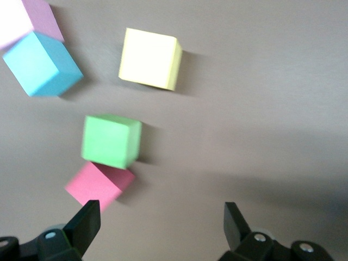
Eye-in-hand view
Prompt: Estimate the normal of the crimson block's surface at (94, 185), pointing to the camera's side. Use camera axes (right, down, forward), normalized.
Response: (-0.13, 0.14, -0.98)

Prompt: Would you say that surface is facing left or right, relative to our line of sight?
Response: Left.

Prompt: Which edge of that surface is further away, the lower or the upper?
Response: Lower.

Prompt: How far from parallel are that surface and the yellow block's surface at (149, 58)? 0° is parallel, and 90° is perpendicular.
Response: 1 degree.

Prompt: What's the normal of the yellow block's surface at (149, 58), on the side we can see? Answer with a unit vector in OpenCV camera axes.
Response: (-0.15, 0.15, -0.98)

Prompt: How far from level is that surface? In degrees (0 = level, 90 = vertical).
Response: 1 degree.

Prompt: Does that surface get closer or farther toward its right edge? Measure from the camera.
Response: Closer.

